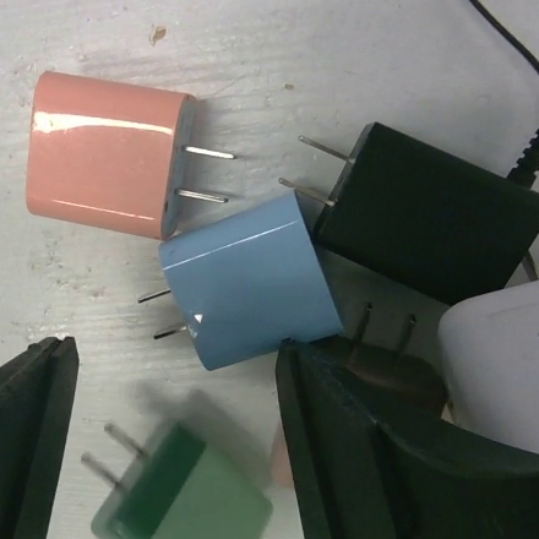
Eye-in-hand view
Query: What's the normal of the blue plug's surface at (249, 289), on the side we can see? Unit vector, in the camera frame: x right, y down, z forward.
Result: [-0.03, 0.22, -0.98]
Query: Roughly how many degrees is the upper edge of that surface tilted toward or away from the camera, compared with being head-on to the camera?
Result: 15° toward.
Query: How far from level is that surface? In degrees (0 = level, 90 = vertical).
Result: 2°.
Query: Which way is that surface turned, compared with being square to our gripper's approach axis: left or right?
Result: Left.
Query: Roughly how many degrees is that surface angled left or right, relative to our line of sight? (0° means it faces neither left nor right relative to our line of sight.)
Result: 4° left.
